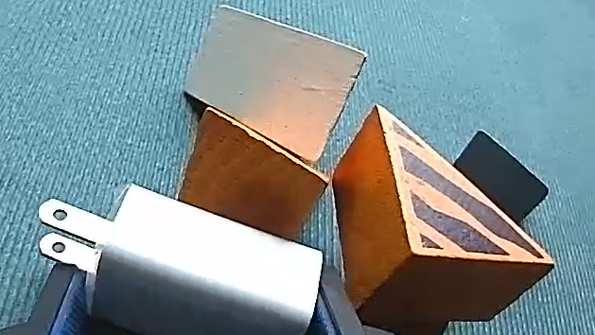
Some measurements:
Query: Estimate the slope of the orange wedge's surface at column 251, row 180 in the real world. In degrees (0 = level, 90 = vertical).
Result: 86 degrees
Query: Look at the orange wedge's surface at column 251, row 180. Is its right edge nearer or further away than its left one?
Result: Nearer
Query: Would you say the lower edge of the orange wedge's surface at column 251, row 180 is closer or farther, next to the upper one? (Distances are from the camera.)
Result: Farther
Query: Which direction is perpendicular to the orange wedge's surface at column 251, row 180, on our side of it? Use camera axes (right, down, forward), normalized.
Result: x=-0.39, y=0.55, z=-0.74
